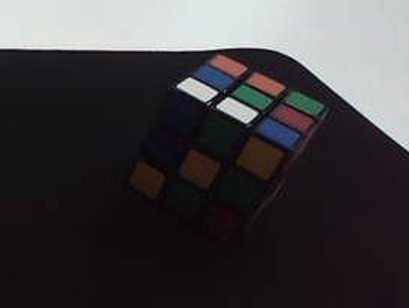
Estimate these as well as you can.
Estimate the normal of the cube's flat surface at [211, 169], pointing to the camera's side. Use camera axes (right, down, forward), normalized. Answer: [-0.34, 0.35, -0.87]
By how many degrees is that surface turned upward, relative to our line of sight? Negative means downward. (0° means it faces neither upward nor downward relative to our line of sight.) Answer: -23
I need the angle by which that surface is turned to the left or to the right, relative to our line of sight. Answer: 21° left.
